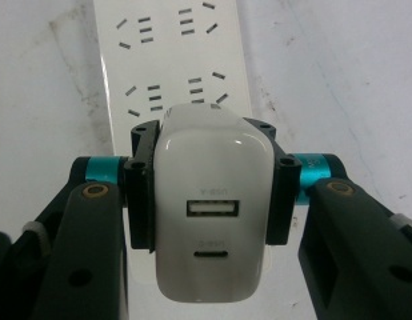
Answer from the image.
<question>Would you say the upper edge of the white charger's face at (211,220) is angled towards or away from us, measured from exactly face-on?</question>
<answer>Towards.</answer>
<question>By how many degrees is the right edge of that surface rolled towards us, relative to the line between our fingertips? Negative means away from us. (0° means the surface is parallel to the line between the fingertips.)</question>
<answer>1</answer>
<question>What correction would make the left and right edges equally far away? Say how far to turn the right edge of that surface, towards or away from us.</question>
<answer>Turn it towards us by 6°.</answer>
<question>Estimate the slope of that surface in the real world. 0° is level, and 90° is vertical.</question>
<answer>16°.</answer>
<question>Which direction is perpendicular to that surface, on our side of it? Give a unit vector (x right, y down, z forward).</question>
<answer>x=0.08, y=0.27, z=-0.96</answer>
